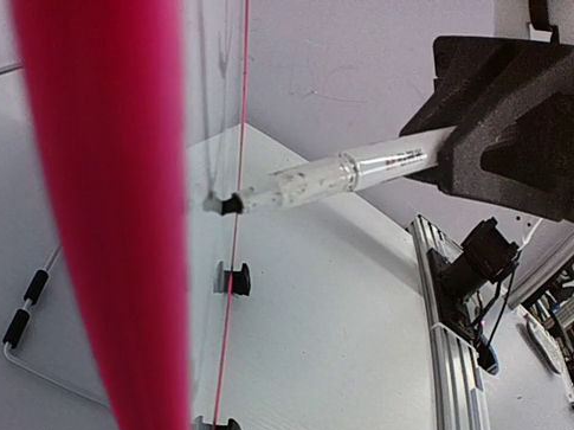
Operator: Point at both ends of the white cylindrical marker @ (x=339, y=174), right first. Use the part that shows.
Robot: (x=457, y=142) and (x=222, y=210)
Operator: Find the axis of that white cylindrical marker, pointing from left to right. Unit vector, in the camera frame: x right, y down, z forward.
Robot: [0.84, -0.28, 0.47]
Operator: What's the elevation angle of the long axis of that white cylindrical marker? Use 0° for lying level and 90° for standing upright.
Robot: 25 deg
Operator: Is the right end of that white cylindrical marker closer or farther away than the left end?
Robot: farther away
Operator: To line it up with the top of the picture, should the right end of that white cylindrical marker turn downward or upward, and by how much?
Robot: turn it down by 16 deg
